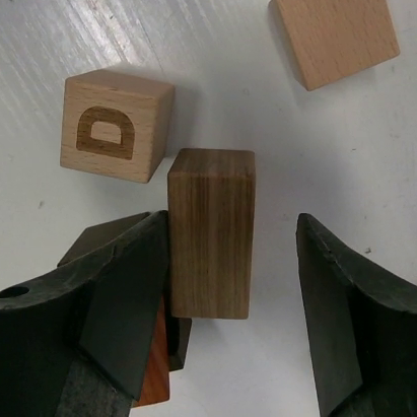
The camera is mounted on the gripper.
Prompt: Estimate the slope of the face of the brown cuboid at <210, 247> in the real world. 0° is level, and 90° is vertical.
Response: 2°

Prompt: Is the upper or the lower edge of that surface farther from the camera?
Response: The lower edge

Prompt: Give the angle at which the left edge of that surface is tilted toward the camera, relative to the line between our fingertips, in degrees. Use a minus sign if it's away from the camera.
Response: 0

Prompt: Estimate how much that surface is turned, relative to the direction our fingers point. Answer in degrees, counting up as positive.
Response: 28

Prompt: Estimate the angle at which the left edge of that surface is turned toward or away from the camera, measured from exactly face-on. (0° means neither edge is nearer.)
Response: 6° away from the camera

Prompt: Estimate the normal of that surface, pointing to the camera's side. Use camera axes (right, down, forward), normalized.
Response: x=-0.10, y=0.45, z=-0.89

